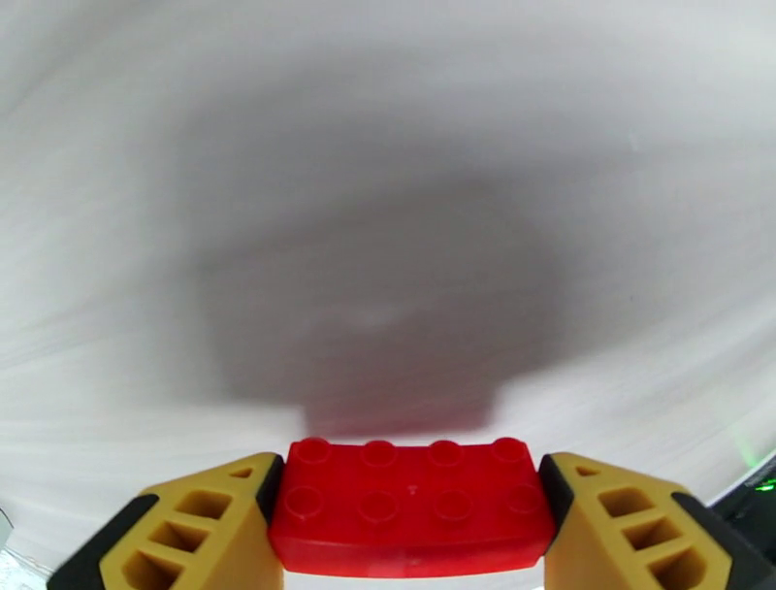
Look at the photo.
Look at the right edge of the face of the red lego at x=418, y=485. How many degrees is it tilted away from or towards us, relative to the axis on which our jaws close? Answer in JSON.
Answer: {"direction": "away", "degrees": 2}
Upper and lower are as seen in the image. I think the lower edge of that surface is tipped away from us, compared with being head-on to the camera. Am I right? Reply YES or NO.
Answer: NO
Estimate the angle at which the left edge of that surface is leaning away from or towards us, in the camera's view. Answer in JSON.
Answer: {"direction": "towards", "degrees": 4}
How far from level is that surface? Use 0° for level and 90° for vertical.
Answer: 78°.
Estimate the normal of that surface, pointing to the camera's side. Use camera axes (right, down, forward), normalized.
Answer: [0.02, -0.81, -0.59]
